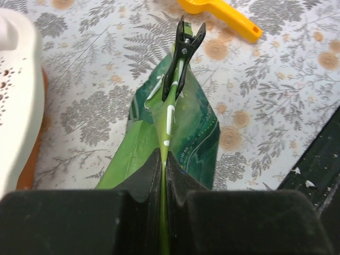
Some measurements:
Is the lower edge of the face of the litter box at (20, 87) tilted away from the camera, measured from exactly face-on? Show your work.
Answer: Normal (right, down, forward): (0.08, -0.30, -0.95)
Result: No
